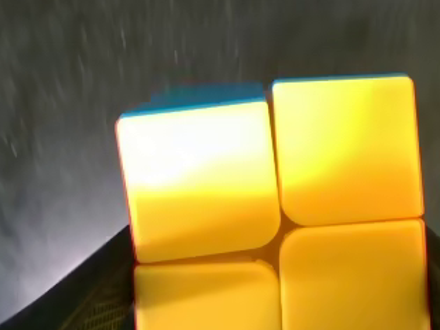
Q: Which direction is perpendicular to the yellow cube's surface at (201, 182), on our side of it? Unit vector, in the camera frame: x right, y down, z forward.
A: [-0.10, 0.08, -0.99]
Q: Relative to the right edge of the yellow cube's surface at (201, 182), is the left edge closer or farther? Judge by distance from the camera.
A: Farther
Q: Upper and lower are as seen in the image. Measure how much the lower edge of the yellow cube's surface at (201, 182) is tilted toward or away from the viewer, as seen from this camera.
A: 7 deg away
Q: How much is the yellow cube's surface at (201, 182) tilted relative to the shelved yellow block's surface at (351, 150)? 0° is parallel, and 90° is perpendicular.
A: 2 deg
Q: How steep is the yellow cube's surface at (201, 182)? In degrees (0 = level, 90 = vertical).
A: 2 deg
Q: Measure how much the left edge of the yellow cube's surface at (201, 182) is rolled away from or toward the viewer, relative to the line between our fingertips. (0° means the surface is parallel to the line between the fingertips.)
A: 2 deg toward
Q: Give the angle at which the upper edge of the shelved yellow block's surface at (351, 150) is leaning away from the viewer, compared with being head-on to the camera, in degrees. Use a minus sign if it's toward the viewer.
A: -4
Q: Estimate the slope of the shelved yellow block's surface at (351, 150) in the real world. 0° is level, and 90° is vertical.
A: 4 deg
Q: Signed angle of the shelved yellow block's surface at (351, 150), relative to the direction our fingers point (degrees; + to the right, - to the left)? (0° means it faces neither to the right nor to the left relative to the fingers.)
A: 5
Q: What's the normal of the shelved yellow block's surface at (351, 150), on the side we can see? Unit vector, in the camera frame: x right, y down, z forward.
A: [-0.07, 0.10, -0.99]
